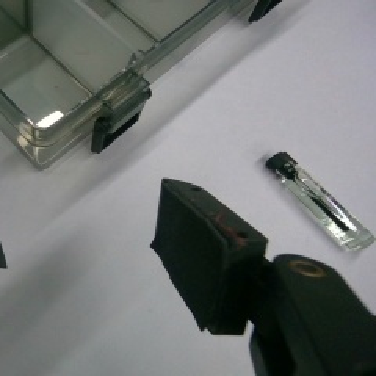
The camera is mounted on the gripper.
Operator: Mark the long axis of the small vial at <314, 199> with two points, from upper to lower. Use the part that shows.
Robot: <273, 156> and <362, 248>
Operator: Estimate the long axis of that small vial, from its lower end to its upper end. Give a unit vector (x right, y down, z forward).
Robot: [-0.64, -0.75, -0.17]
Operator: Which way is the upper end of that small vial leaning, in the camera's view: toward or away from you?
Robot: Toward.
